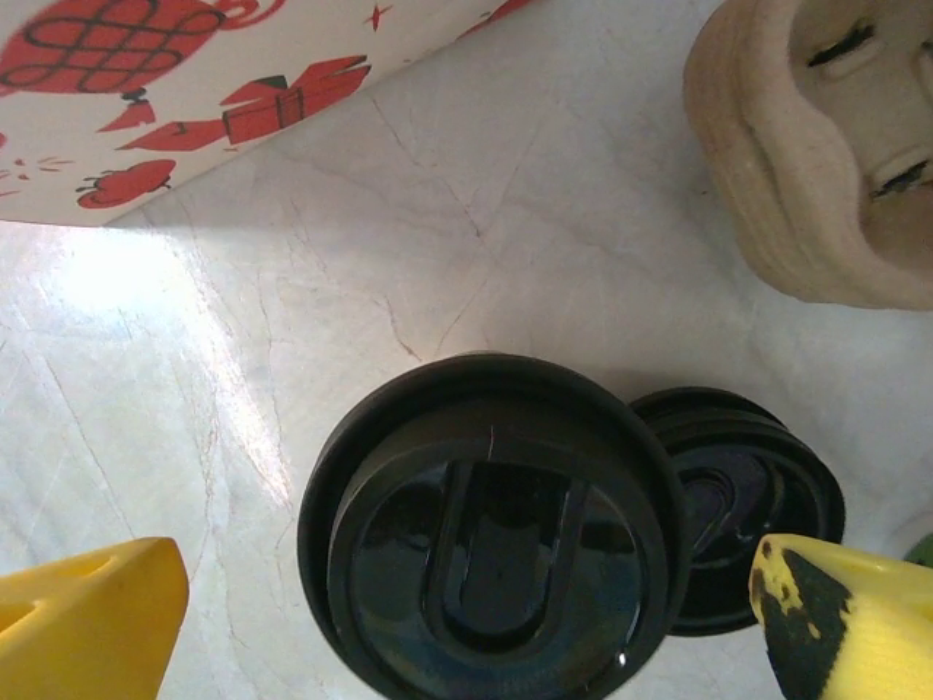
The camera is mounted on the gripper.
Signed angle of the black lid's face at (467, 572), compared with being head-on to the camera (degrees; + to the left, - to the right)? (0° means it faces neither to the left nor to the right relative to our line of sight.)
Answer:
4
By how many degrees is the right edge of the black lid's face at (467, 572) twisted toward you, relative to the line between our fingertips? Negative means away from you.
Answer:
4
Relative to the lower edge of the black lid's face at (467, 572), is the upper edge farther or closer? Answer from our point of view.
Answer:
closer
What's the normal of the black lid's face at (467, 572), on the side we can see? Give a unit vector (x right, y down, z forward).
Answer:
(-0.06, 0.20, -0.98)
